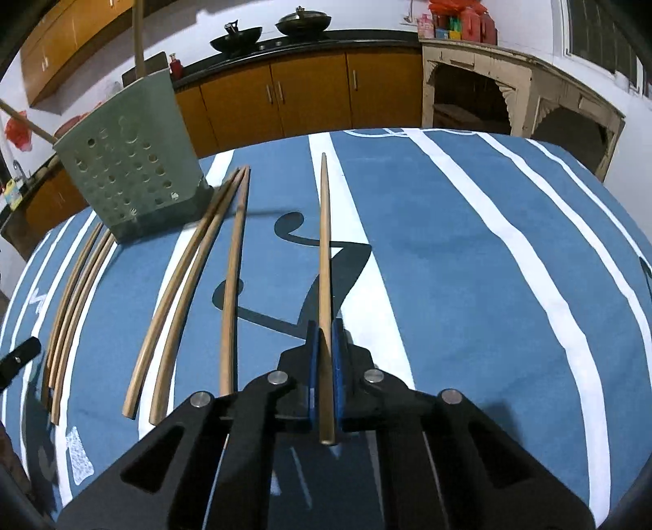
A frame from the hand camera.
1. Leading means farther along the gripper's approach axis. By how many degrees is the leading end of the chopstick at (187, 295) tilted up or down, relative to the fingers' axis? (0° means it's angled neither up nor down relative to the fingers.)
35° up
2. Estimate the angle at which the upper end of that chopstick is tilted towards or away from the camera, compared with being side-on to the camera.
36° away
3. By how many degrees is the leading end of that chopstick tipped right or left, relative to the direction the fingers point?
1° right
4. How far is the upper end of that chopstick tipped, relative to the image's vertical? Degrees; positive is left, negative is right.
-19
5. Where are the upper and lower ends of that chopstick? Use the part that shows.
(242, 171) and (155, 425)
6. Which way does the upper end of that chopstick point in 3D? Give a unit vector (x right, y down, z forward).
x=0.01, y=-0.77, z=0.64
